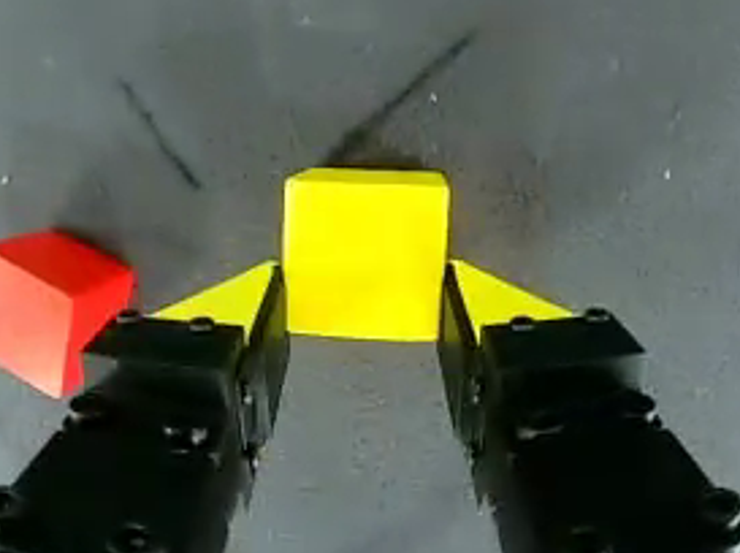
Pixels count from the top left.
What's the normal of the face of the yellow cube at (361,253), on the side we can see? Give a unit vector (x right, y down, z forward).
(-0.04, 0.27, -0.96)
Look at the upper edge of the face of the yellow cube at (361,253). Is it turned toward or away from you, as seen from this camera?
Toward.
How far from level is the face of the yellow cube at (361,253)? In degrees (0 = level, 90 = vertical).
3 degrees.
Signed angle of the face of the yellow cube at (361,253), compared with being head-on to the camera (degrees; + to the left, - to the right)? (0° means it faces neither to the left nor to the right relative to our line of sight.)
3
